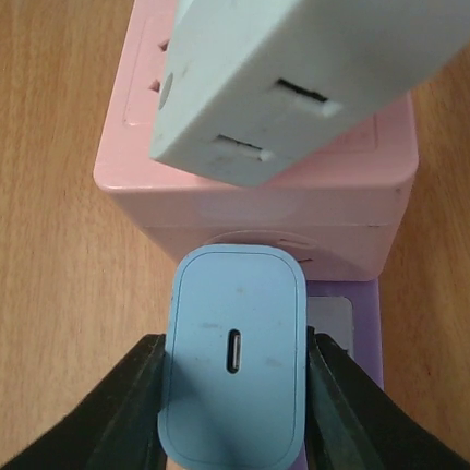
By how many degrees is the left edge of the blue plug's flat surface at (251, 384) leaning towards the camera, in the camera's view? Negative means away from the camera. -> -7
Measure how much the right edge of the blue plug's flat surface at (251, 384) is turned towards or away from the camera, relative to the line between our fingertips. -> towards by 8°
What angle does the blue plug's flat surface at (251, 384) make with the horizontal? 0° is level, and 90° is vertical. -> 4°
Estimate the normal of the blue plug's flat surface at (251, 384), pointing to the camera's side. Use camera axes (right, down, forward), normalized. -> [-0.15, -0.29, -0.94]
